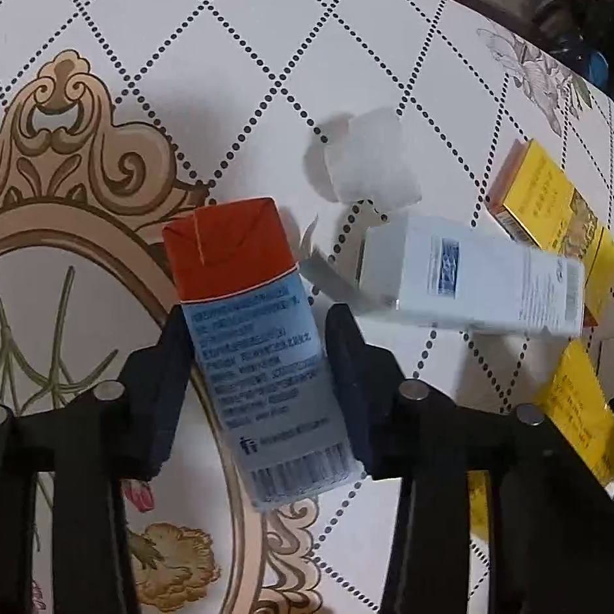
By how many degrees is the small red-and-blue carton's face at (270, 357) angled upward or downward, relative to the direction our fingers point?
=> 29° upward
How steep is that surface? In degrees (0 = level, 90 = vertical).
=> 8°
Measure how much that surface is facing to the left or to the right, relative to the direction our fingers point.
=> 0°
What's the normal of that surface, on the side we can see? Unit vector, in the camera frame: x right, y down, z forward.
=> x=0.13, y=0.01, z=-0.99
